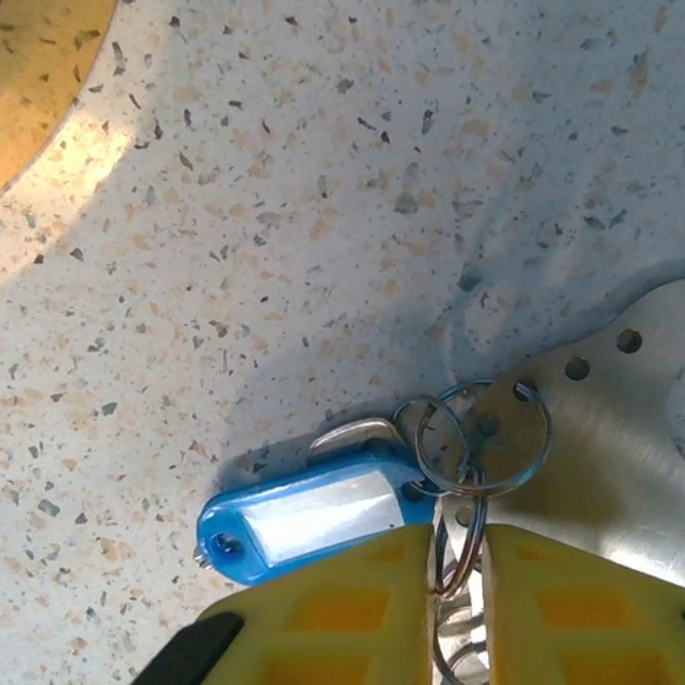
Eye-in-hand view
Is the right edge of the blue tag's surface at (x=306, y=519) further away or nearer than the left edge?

nearer

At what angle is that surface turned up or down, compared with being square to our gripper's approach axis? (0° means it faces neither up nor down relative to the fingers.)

8 degrees up

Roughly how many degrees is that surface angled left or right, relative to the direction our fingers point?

1 degree left

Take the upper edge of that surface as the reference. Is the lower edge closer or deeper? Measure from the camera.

deeper

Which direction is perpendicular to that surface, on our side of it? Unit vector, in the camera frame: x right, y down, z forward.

[-0.20, 0.31, -0.93]

